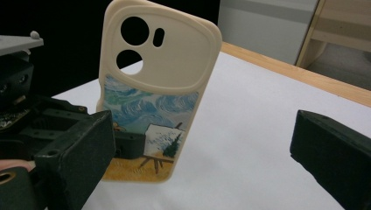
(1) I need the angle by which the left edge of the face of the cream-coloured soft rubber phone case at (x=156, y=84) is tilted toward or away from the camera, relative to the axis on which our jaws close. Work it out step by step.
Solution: Normal (right, down, forward): x=0.15, y=0.51, z=-0.85
Line between the fingertips: x=1.00, y=0.01, z=0.01
Result: Toward by 8°
